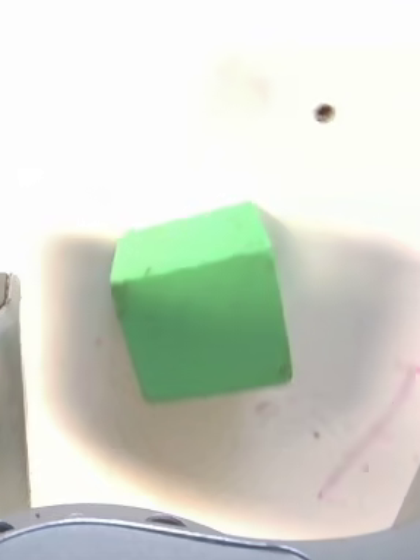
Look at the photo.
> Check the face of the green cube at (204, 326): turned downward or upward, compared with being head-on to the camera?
Downward
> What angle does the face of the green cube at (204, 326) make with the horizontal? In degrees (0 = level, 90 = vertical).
1°
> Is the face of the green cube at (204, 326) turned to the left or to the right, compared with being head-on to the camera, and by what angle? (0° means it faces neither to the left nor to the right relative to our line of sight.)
4° to the right
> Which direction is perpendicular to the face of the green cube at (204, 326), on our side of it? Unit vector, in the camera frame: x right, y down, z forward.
(0.07, 0.38, -0.92)
